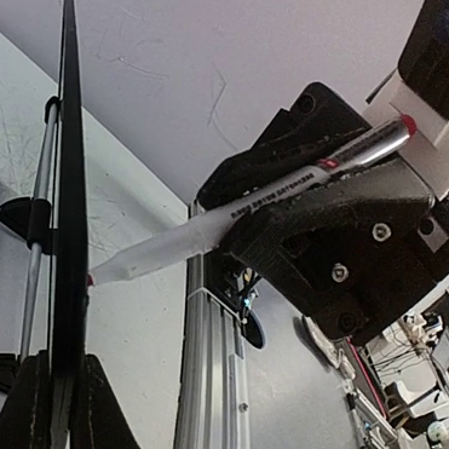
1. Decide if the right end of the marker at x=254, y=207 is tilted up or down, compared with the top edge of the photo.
up
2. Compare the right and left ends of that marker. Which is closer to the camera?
the left end
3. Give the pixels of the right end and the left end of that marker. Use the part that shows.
x=413, y=120 and x=88, y=279
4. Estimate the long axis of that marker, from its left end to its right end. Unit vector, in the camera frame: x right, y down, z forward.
[0.82, -0.37, 0.44]
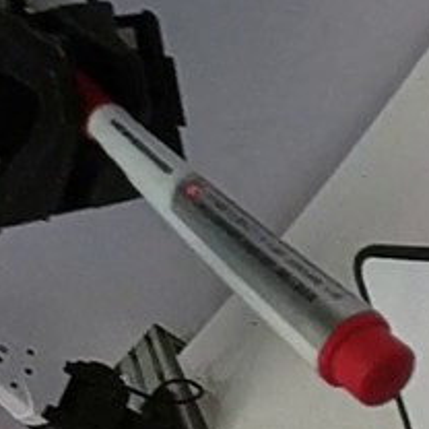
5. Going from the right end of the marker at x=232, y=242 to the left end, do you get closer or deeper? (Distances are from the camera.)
deeper
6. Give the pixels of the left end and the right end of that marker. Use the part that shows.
x=69, y=89 and x=403, y=388
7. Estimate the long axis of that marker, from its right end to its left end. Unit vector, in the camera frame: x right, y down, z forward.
[-0.49, -0.44, 0.75]
